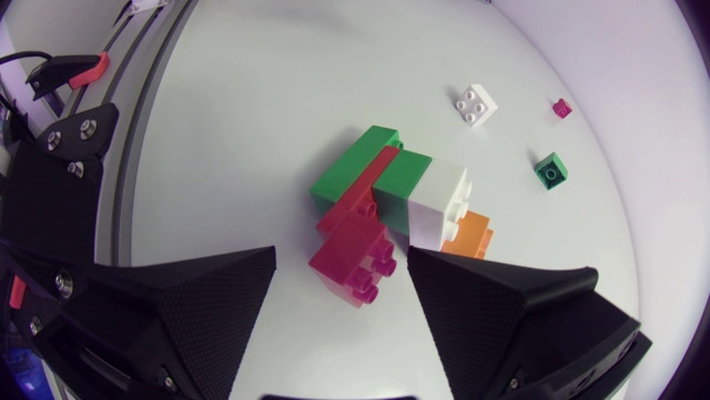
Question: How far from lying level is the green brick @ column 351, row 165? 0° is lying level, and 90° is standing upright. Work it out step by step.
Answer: Ends: lower column 313, row 206; upper column 389, row 124
Axis, upper to lower (right, down, forward): x=-0.58, y=0.70, z=-0.41
Up: x=0.27, y=-0.37, z=-0.89
Result: 3°

